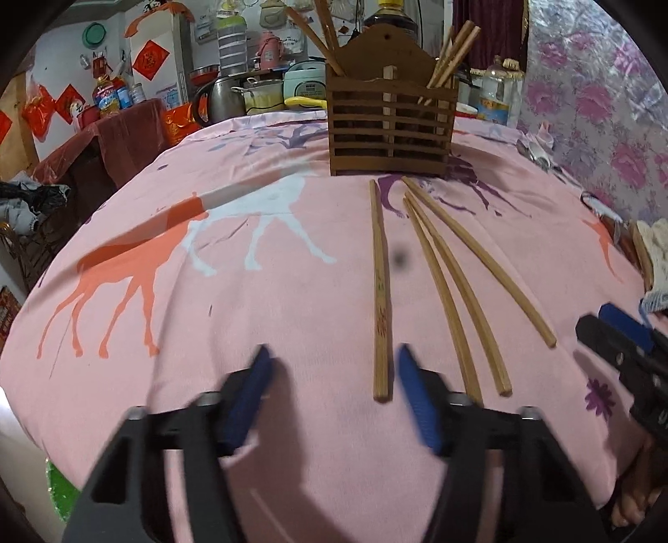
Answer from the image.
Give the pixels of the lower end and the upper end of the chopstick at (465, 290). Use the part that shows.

(509, 395) and (406, 190)

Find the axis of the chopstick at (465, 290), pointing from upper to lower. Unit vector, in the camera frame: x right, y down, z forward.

x=0.07, y=0.69, z=-0.72

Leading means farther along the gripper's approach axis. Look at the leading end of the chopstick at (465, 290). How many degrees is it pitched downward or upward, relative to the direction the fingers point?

Upward by 31 degrees

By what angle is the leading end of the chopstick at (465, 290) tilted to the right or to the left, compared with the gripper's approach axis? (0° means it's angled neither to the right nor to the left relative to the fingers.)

To the left by 4 degrees

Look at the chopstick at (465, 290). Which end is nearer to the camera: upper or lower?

The lower end

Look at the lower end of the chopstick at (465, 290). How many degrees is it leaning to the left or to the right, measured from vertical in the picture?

To the right by 26 degrees

